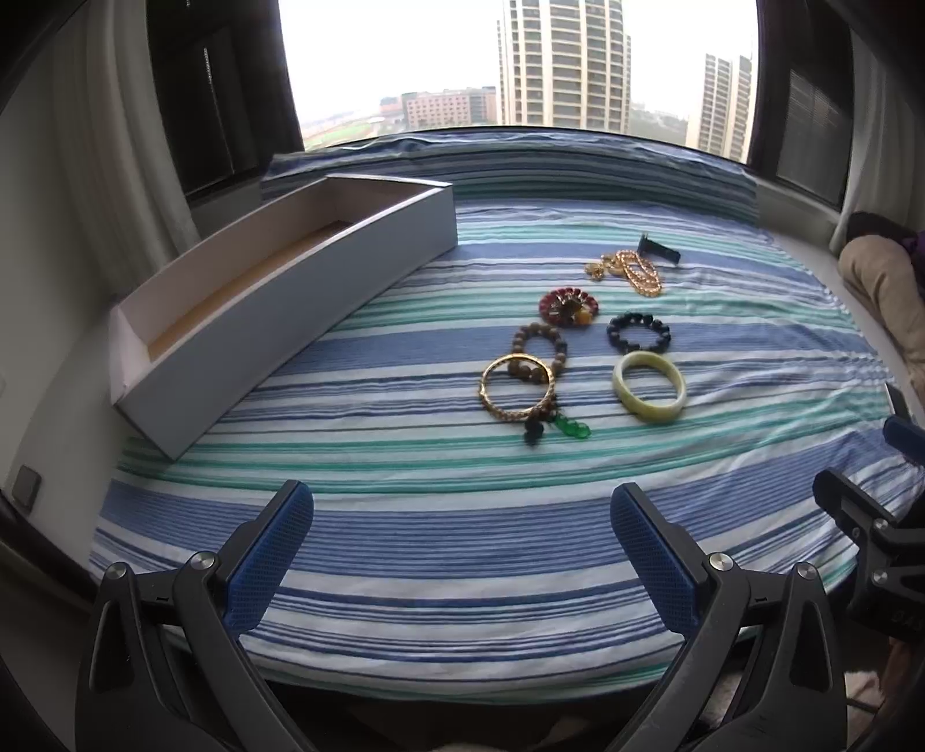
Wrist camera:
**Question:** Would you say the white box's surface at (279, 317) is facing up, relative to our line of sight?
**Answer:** No

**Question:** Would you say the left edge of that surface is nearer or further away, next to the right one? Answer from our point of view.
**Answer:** Nearer

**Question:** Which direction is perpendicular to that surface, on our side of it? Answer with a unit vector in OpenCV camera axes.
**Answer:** [0.77, 0.40, -0.50]

